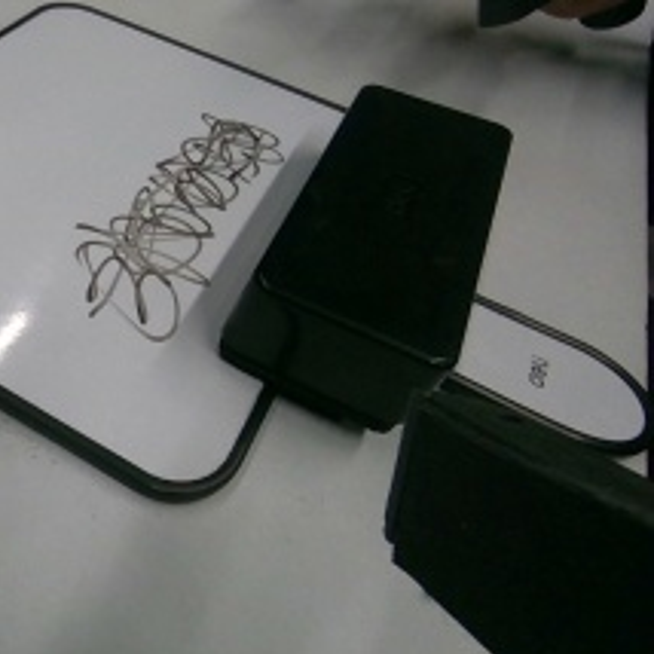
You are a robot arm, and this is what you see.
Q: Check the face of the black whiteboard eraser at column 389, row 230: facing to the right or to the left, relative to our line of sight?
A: To the right
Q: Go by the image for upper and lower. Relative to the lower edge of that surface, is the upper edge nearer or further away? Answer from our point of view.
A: Further away
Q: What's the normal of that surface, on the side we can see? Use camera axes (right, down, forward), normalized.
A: x=0.39, y=-0.66, z=-0.64
